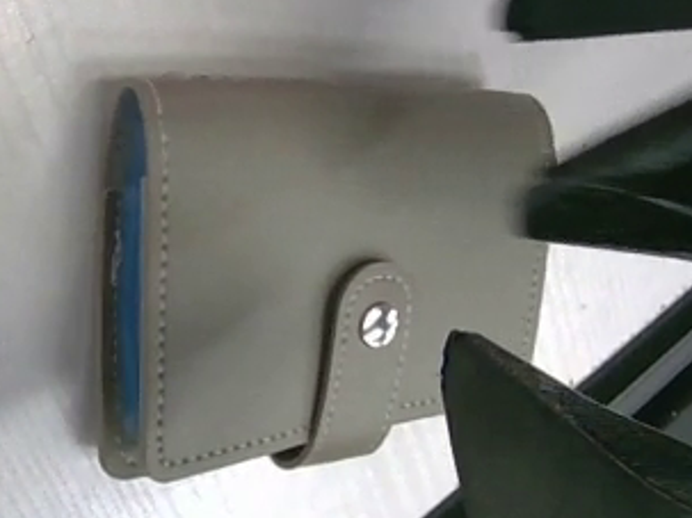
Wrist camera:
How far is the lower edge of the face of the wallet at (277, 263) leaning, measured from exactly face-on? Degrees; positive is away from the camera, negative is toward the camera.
15
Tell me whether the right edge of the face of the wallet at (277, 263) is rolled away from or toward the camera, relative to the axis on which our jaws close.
away from the camera
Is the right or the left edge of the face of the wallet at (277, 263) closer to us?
the left edge
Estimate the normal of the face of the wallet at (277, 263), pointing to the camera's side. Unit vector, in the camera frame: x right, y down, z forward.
x=0.61, y=0.21, z=-0.76
